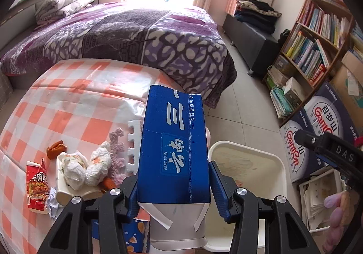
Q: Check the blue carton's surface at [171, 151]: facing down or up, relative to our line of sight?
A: up
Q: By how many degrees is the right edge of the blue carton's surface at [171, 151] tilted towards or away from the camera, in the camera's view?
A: 14 deg away
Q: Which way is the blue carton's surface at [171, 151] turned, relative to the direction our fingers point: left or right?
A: right
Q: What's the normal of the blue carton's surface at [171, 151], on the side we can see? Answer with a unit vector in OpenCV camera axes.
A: [0.29, -0.43, -0.86]
